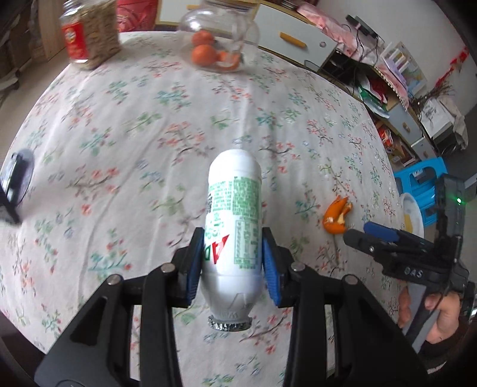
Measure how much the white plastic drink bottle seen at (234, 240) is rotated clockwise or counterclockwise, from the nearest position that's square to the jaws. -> CW by 1 degree
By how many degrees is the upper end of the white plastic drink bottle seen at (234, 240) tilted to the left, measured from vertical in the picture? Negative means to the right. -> -1
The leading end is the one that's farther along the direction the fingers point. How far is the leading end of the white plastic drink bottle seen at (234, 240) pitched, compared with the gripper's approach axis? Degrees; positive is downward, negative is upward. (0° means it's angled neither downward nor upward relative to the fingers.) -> -48
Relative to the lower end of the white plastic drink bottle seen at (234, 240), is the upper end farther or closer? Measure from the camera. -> farther
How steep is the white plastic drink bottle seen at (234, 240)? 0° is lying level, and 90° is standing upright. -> 4 degrees
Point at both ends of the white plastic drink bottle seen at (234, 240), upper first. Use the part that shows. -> (235, 148) and (232, 330)
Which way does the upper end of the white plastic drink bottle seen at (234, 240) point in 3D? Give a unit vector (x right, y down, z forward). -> (0.00, -0.91, 0.42)
